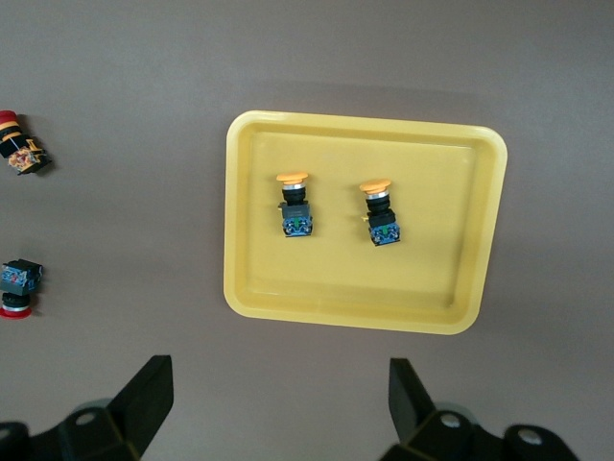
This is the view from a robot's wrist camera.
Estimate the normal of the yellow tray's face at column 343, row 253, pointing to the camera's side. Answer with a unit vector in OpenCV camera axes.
[-0.06, 0.22, -0.97]
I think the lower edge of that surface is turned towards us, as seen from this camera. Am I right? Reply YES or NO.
NO
